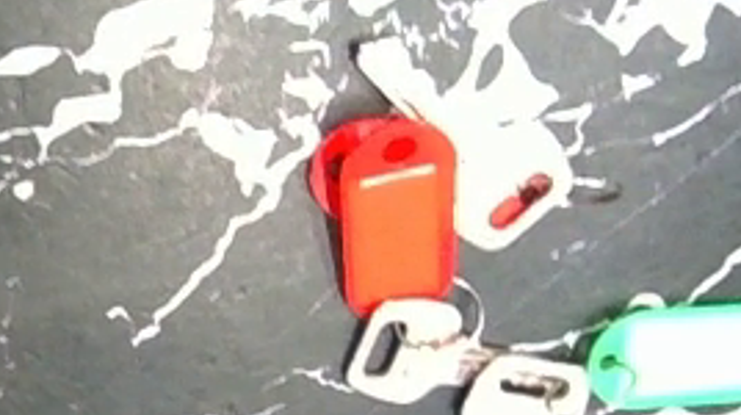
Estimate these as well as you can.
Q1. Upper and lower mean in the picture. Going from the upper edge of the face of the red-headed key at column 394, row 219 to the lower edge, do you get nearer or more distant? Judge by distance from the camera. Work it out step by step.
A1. Normal (right, down, forward): [0.29, 0.46, -0.84]
Result: more distant

